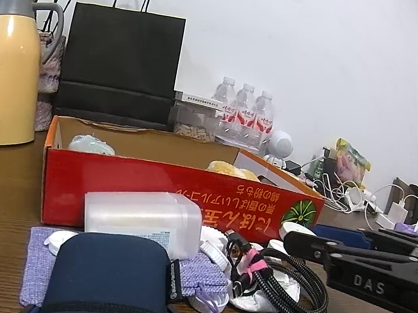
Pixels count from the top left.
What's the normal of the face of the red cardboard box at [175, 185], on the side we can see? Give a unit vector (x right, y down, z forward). (0.42, 0.31, -0.86)
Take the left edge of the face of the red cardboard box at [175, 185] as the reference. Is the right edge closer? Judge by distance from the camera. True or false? false
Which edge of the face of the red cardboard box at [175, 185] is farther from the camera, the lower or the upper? lower
